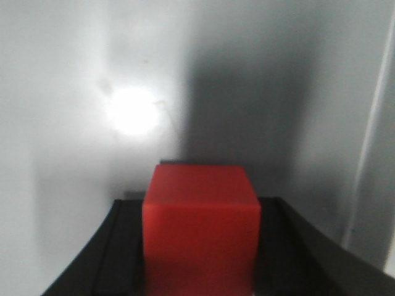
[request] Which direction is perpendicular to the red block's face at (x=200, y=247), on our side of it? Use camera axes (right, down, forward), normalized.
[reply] (0.04, 0.31, -0.95)
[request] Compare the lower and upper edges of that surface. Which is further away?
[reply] Lower.
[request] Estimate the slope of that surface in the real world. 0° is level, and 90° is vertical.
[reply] 5°.
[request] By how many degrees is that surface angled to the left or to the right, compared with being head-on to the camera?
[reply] 3° right.
